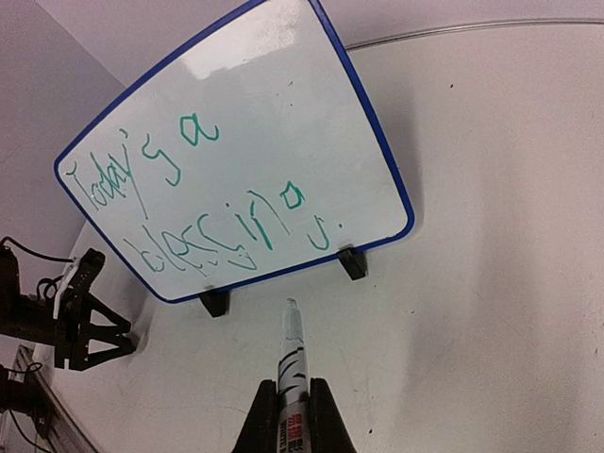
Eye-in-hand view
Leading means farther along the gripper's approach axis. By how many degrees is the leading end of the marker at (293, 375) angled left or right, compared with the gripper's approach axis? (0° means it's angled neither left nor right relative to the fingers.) 1 degree left.
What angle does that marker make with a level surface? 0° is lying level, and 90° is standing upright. 35 degrees.
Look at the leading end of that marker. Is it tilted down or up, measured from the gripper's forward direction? Down.
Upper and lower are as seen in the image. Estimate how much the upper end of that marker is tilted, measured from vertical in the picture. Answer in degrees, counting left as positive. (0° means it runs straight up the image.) 1
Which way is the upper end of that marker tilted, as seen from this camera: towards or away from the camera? Away.
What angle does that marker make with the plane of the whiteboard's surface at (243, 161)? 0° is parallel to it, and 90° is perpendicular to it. 65 degrees.
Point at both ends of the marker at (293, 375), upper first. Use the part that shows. (292, 298) and (294, 452)
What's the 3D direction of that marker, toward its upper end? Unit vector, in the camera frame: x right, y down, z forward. (-0.03, -0.26, 0.97)
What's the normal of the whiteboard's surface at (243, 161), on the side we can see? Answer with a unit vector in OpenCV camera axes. (-0.11, 0.62, -0.78)
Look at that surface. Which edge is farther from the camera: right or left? Left.
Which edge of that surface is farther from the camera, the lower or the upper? Lower.
